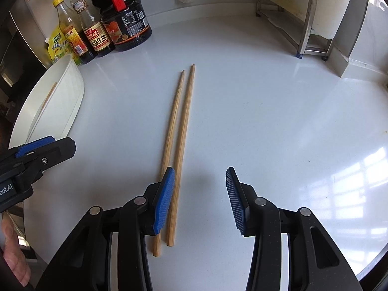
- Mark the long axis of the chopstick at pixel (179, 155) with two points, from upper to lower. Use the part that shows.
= (193, 64) and (170, 246)
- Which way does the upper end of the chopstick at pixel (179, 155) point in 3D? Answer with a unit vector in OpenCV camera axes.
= (0.09, -0.92, 0.37)
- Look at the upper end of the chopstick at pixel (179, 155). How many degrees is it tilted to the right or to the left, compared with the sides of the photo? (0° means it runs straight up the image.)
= right by 7 degrees
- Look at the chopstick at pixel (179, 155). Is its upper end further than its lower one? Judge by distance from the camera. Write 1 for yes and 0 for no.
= 1
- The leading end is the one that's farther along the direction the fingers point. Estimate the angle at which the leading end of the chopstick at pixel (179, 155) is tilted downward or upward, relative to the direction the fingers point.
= up by 50 degrees
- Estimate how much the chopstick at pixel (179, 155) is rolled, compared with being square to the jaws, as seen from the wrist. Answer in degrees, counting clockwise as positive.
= 6
